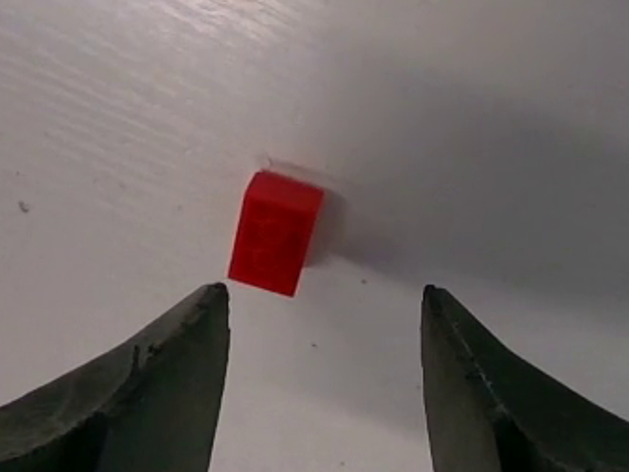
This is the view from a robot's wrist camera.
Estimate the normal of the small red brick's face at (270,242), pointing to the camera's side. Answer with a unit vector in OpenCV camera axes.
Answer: [-0.17, 0.50, -0.85]
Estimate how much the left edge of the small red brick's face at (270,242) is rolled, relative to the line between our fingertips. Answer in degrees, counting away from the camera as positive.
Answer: 7
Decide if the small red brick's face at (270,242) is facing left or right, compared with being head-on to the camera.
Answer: left
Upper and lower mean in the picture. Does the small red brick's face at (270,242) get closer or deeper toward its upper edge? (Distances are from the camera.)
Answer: closer
